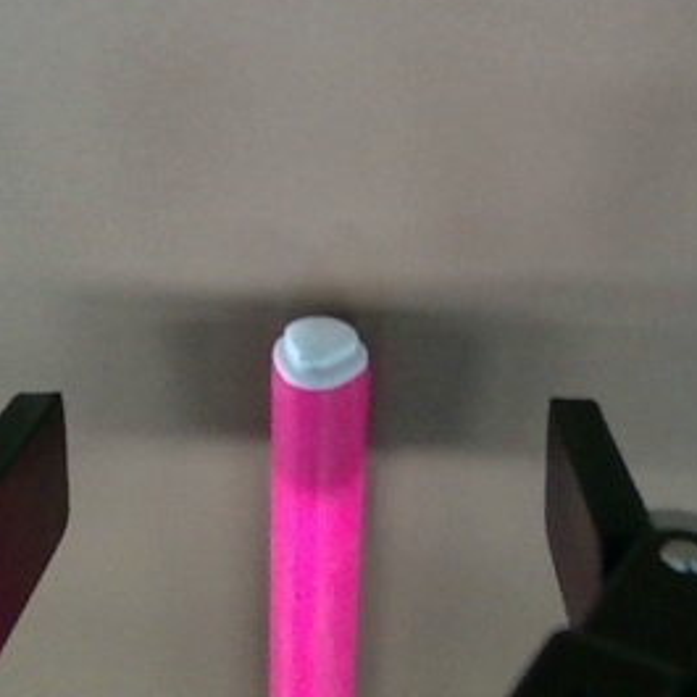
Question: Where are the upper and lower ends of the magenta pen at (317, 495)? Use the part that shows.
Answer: (317, 316) and (316, 696)

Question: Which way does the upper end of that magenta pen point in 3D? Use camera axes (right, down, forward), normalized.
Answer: [0.01, -0.80, -0.60]

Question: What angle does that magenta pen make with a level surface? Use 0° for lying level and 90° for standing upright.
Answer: 4 degrees

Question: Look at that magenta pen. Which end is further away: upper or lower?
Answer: the lower end

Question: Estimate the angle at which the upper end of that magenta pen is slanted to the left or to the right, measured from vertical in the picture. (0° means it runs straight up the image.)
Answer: 0 degrees

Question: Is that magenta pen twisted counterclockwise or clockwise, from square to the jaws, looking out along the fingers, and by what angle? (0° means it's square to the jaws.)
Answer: clockwise by 2 degrees

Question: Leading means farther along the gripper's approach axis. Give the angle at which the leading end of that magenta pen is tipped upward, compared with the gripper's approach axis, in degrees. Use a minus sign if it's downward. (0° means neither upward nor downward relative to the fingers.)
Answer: -75

